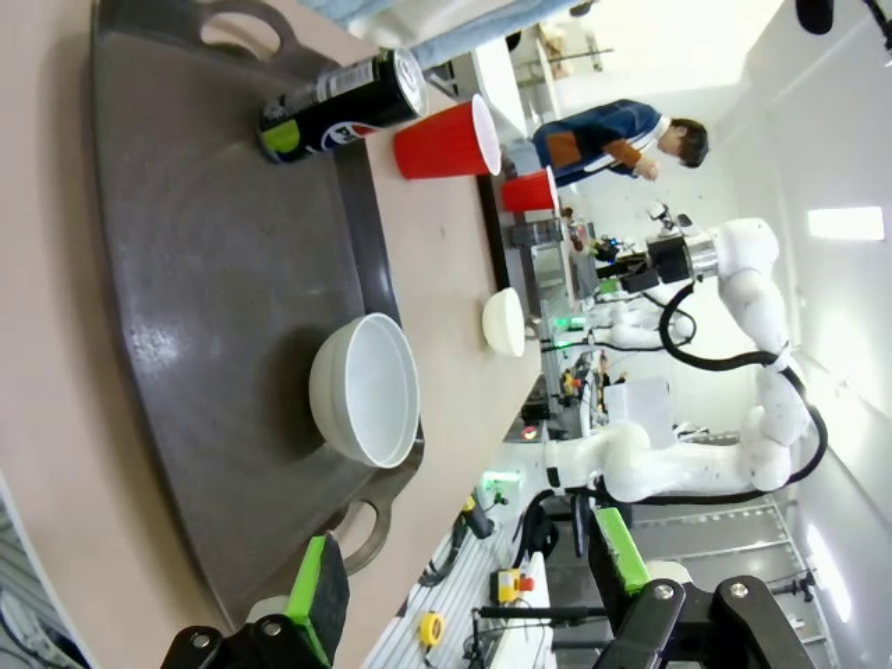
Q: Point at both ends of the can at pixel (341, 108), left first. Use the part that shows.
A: (260, 141) and (424, 79)
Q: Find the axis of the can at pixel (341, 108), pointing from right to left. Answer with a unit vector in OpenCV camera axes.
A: (-0.94, 0.17, 0.30)
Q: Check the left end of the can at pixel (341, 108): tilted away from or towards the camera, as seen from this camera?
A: away from the camera
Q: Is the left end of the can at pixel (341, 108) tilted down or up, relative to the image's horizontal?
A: down
